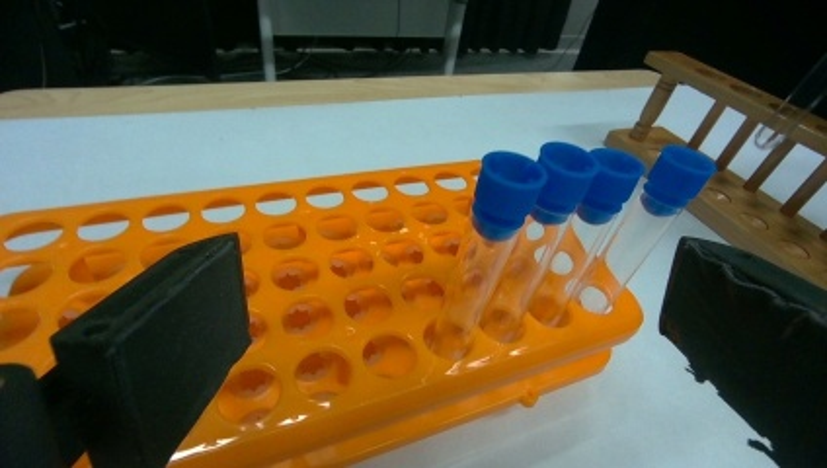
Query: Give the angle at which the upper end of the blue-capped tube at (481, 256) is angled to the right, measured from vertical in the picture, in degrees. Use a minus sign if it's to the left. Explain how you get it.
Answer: Ends: upper (519, 154); lower (442, 357)
Result: 21
